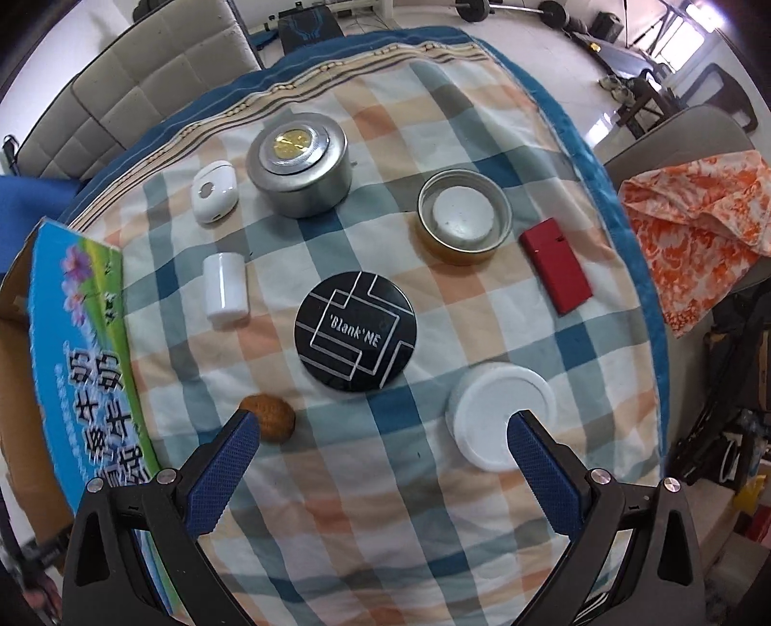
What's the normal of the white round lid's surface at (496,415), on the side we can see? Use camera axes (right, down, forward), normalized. [-0.06, -0.08, -1.00]
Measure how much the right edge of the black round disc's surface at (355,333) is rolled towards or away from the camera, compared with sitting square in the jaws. Towards the camera by 2°.
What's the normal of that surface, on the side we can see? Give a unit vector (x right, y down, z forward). [-0.03, -0.14, -0.99]
